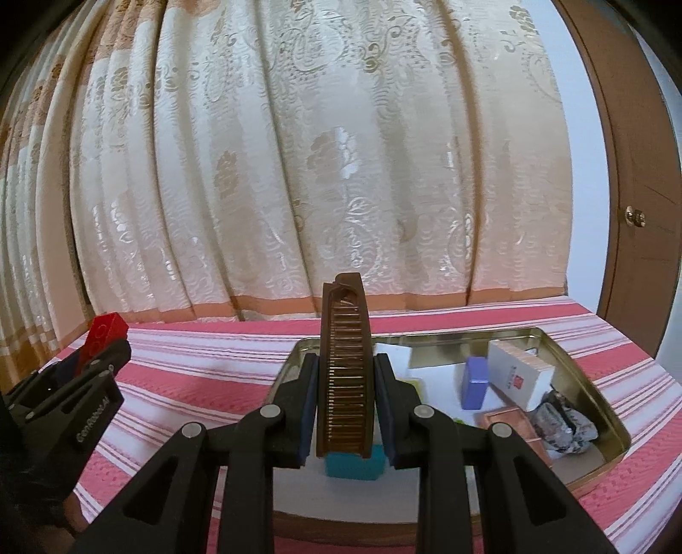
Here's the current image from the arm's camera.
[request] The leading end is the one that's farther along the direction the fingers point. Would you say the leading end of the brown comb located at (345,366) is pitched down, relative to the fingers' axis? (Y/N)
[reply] N
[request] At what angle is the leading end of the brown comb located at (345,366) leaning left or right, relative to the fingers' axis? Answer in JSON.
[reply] {"direction": "none", "degrees": 0}
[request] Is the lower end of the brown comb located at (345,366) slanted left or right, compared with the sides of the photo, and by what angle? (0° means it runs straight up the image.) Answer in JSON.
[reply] {"direction": "right", "degrees": 1}
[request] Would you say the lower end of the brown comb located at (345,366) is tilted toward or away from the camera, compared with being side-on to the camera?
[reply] toward
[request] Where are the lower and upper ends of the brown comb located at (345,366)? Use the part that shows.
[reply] (346,458) and (344,273)
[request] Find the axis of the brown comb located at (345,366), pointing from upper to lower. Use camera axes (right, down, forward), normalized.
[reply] [0.00, 0.71, -0.70]
